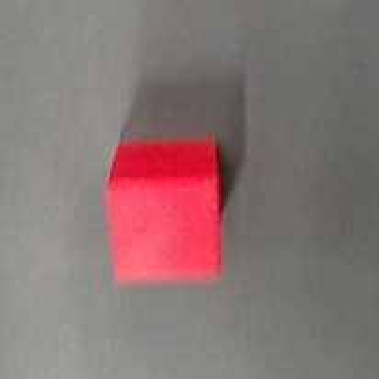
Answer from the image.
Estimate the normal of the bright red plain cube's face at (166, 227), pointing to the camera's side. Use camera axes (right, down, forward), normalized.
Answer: (-0.02, 0.38, -0.93)
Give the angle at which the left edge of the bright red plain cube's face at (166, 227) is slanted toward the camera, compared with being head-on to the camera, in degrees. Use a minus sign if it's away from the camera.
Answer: -3
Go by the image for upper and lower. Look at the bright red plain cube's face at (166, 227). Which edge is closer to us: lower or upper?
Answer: Upper.
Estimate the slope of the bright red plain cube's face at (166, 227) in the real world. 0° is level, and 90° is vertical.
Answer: 3 degrees.
